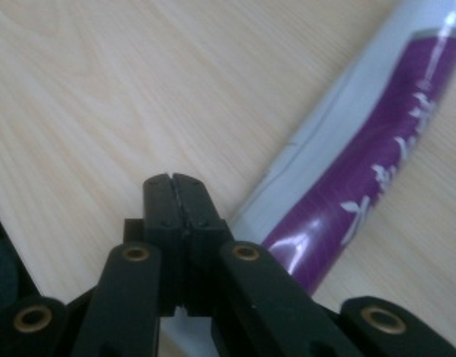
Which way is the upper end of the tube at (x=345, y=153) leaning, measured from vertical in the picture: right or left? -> right
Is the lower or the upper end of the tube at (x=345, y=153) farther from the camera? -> the upper end
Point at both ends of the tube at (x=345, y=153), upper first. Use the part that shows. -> (x=451, y=0) and (x=268, y=266)
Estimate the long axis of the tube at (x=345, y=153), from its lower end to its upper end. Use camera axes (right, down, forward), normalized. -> (0.55, -0.74, 0.37)
